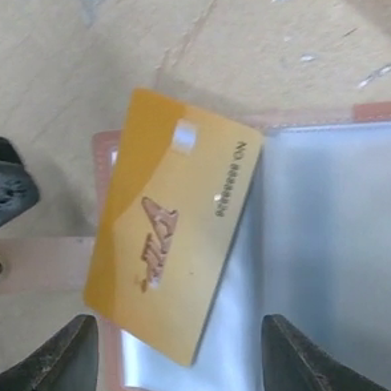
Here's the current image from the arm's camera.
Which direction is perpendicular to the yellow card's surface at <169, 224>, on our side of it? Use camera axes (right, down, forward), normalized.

(-0.56, 0.02, -0.83)

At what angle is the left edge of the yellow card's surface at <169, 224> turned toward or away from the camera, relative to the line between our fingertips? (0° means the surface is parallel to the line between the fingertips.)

35 degrees away from the camera

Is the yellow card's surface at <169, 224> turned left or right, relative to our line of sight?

Left

